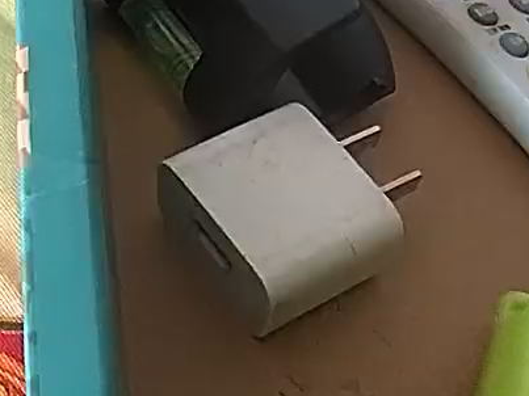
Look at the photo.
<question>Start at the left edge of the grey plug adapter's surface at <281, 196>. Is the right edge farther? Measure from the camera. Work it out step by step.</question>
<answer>Normal (right, down, forward): [0.14, -0.55, -0.82]
Result: Yes</answer>
